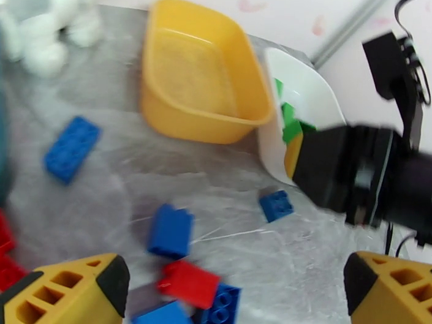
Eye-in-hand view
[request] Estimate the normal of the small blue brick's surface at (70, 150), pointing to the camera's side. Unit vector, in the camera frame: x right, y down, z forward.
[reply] (0.51, -0.42, -0.75)
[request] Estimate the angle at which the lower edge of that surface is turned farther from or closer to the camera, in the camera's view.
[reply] Closer by 27°
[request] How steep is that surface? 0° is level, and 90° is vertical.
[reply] 4°
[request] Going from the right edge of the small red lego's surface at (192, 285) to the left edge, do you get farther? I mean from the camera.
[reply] No
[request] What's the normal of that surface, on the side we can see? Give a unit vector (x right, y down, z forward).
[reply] (0.46, -0.47, -0.76)
